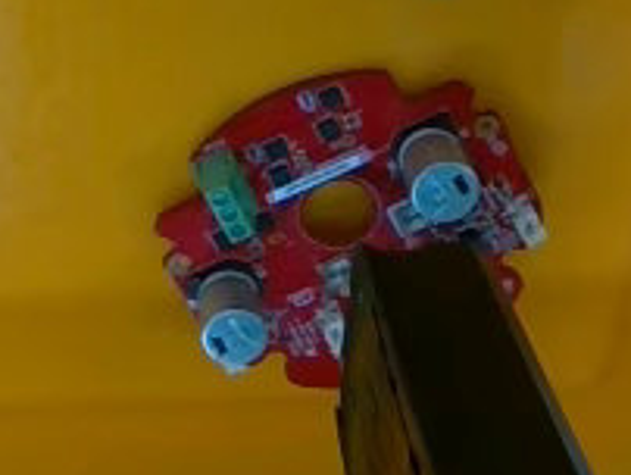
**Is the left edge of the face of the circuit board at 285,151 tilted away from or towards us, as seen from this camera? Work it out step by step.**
Normal (right, down, forward): [0.14, 0.59, -0.79]
Result: Towards us.

